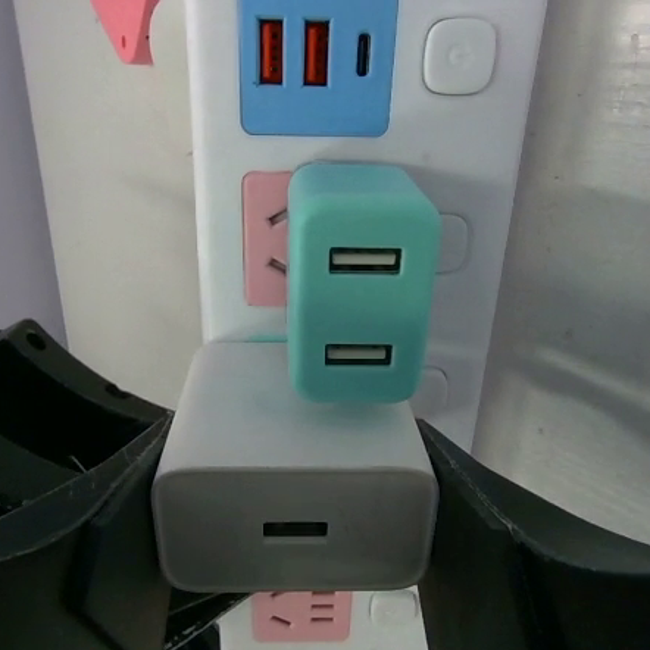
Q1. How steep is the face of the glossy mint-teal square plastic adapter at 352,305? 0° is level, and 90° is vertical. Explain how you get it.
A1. Normal (right, down, forward): (0.05, 0.31, -0.95)
Up: (-0.77, 0.21, -0.60)
Result: 53°.

